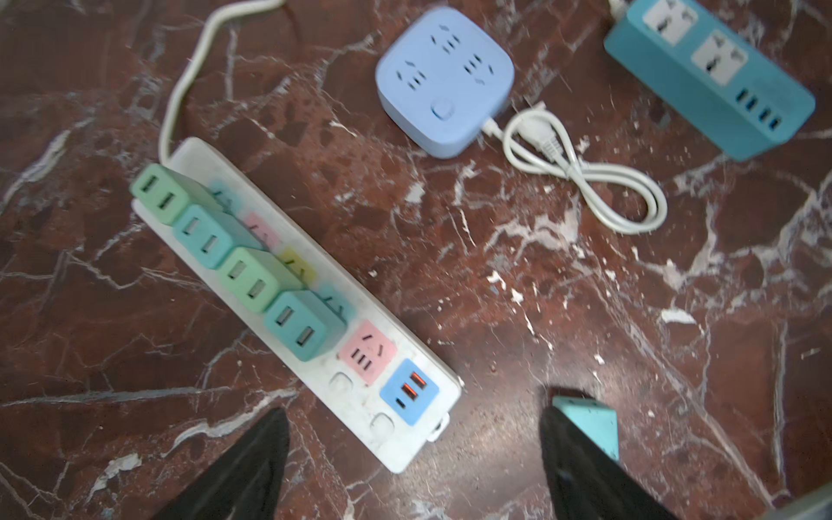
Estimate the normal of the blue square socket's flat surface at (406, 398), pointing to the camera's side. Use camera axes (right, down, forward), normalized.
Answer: x=-0.04, y=-0.12, z=-0.99
